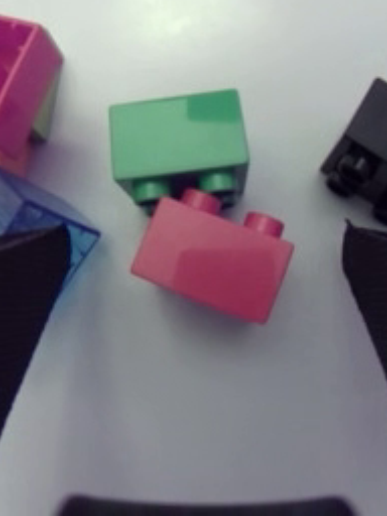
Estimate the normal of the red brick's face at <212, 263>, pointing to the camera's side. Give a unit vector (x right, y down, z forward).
(-0.05, -0.01, -1.00)
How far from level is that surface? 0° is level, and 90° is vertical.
4 deg
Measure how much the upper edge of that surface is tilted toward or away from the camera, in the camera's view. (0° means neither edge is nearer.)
0 deg
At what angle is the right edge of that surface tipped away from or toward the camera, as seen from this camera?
toward by 1 deg
